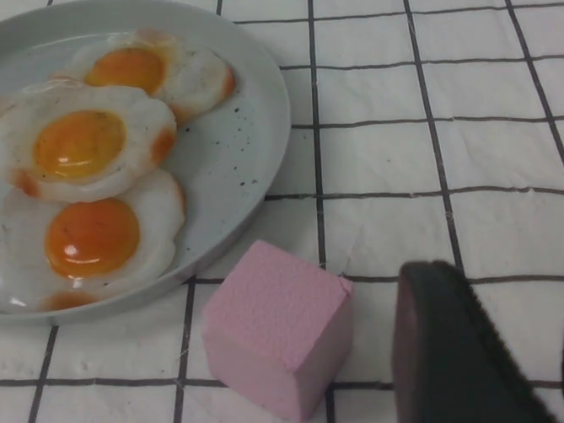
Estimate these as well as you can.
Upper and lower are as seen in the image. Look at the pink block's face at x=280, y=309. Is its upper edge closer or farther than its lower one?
Farther.
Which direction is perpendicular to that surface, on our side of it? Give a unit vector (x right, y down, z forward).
[-0.11, -0.63, -0.77]
